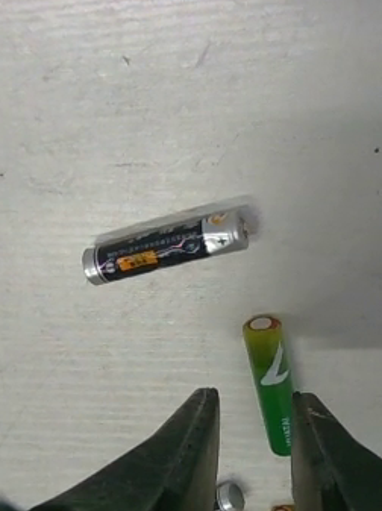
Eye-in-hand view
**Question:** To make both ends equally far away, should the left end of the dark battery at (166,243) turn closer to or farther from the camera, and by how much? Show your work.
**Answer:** Ends: left (82,266); right (247,220)
Axis, right to left (right, down, forward): [-0.92, 0.25, 0.29]
Result: Turn it closer to the camera by 19°

